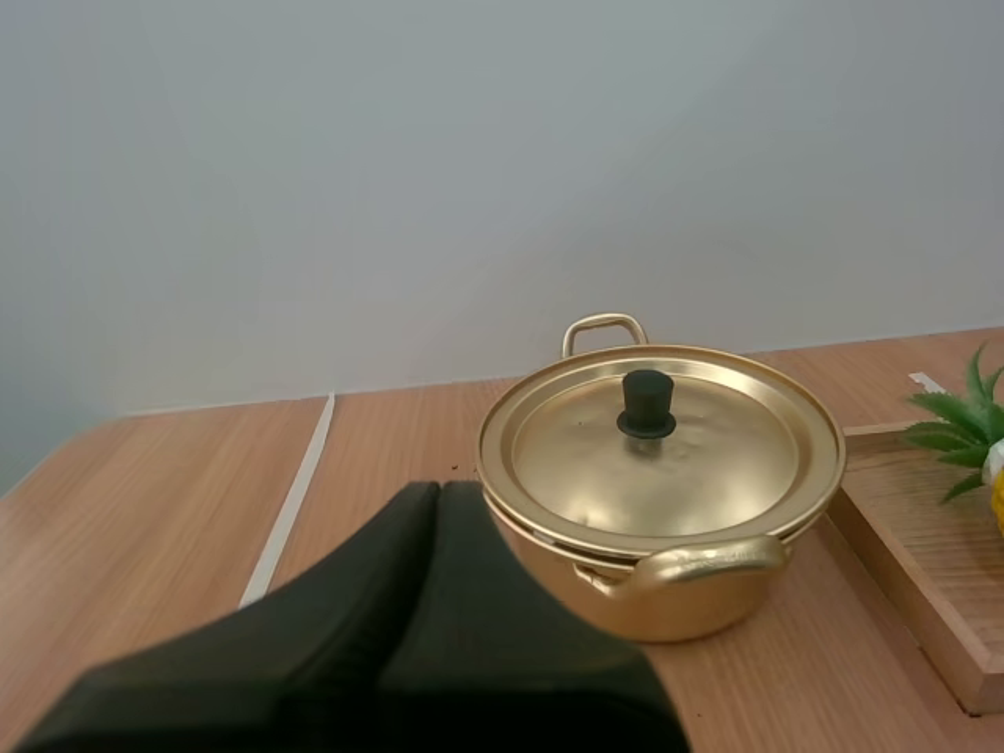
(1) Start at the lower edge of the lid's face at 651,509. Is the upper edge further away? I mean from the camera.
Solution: Yes
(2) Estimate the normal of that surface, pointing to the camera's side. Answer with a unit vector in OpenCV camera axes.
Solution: x=-0.13, y=-0.88, z=-0.45
